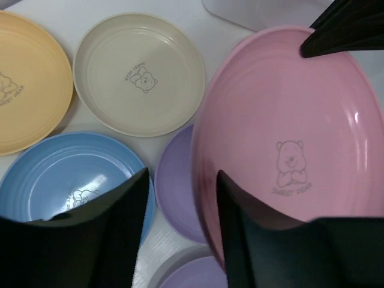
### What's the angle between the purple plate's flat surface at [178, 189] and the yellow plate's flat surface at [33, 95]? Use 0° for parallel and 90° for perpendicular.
2°

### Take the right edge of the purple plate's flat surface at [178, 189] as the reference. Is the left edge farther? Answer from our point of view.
No

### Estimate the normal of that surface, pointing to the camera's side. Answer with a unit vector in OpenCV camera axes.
[0.27, -0.11, -0.96]

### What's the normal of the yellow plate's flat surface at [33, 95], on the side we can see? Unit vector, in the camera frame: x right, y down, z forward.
[0.24, -0.12, -0.96]

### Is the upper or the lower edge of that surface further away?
The upper edge

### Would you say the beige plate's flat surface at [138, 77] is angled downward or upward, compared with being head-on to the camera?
Upward

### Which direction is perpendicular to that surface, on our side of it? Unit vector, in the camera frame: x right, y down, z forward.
[0.27, -0.12, -0.96]

